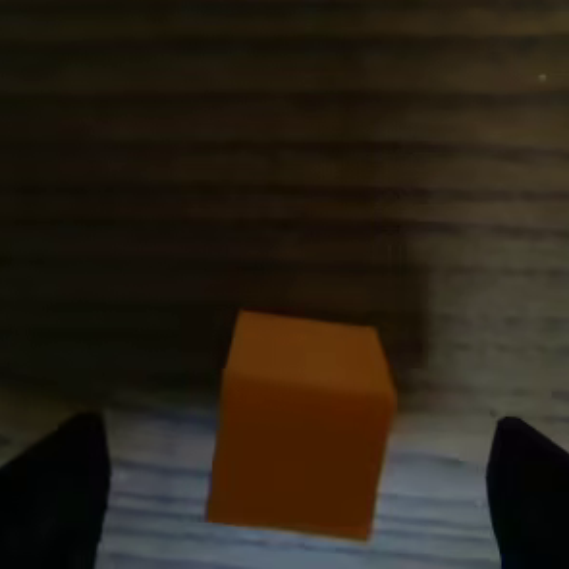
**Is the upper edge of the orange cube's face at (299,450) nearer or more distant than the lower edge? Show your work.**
Normal (right, down, forward): [0.00, 0.22, -0.98]
Result: Nearer.

